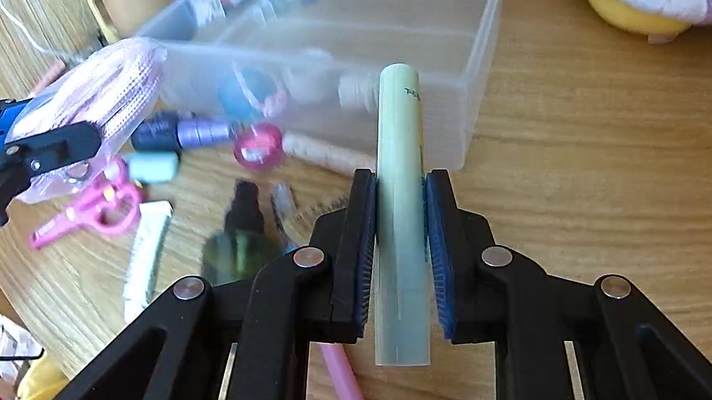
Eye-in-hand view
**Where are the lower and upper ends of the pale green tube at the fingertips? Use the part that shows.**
x=404, y=367 and x=398, y=63

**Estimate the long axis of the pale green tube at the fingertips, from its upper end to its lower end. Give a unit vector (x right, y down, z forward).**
x=-0.04, y=0.92, z=-0.39

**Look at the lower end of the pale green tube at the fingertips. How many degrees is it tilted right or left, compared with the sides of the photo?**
right by 1 degree

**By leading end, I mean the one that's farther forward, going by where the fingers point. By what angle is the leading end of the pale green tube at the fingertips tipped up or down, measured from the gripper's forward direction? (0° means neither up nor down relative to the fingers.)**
up by 35 degrees

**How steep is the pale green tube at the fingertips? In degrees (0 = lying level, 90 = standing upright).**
10 degrees

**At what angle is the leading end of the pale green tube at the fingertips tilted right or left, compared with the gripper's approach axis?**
left by 1 degree

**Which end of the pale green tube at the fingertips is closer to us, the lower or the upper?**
lower

